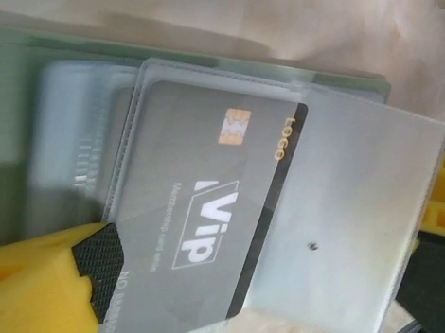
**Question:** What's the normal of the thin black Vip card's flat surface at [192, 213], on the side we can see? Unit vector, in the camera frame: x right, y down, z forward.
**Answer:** (0.43, 0.47, -0.77)

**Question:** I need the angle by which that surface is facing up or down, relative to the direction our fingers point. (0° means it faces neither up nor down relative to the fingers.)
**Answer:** up by 1 degree

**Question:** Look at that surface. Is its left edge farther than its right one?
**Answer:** no

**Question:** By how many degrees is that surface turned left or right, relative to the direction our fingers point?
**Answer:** right by 36 degrees

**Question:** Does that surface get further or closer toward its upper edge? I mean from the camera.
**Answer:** closer

